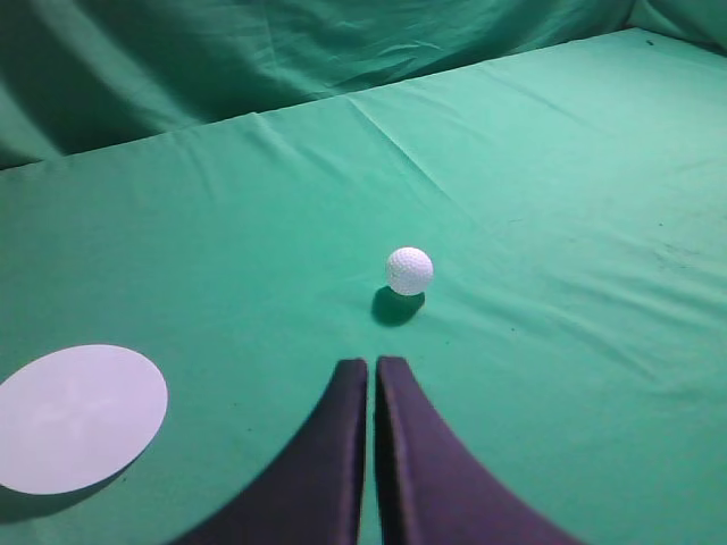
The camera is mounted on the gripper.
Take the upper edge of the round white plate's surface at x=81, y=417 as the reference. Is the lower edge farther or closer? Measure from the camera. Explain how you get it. Normal (right, down, forward): x=0.08, y=-0.75, z=-0.66
Result: closer
